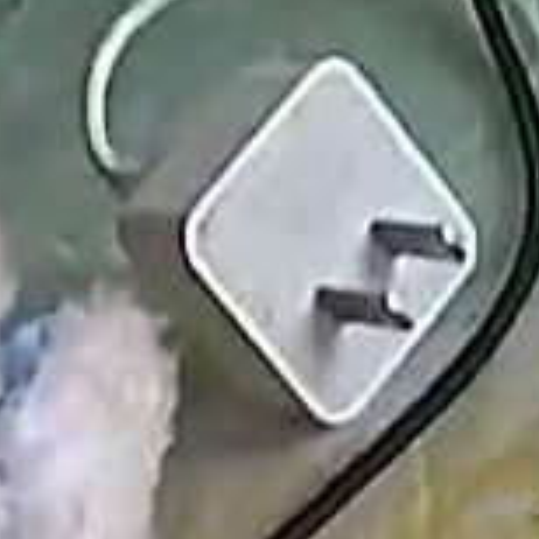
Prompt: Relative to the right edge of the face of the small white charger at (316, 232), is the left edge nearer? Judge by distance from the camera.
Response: yes

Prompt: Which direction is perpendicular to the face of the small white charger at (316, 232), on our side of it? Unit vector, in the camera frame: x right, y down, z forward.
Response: (0.53, 0.05, -0.85)

